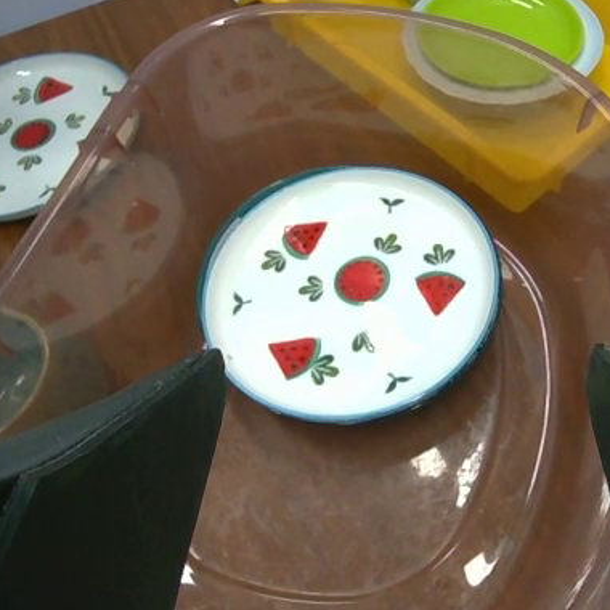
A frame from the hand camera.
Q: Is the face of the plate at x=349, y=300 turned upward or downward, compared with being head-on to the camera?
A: Up
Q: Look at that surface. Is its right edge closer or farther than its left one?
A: Closer
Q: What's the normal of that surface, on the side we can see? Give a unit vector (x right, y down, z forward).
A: [-0.25, -0.51, -0.82]
